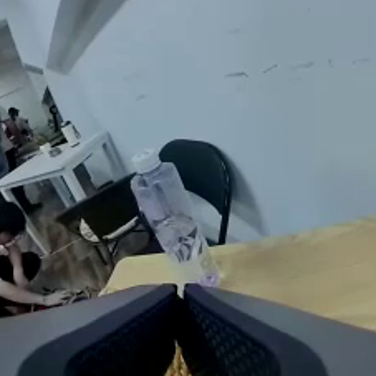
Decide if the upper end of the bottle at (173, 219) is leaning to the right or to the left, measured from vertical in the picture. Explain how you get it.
Ends: upper (142, 151); lower (206, 289)
Result: left
